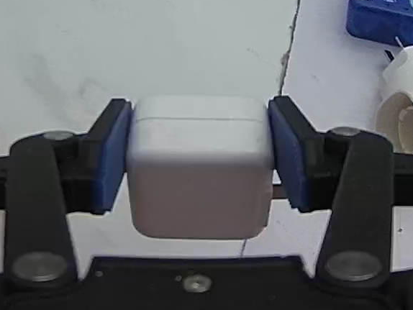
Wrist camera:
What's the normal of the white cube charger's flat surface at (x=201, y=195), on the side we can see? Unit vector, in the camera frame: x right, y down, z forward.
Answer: [0.01, 0.65, -0.76]
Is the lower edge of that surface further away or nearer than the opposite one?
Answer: further away
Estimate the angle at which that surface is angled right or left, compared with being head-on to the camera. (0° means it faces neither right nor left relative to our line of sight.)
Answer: 0°
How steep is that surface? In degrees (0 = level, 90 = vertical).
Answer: 64°
